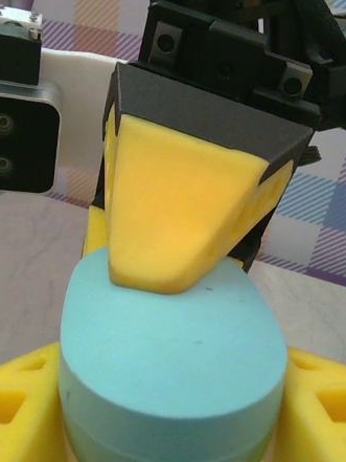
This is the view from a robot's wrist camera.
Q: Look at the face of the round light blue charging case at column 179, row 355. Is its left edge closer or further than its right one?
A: closer
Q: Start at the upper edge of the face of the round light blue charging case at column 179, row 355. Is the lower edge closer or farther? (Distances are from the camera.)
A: closer
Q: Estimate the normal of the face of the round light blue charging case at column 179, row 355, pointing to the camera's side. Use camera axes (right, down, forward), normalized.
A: x=0.15, y=-0.87, z=-0.47
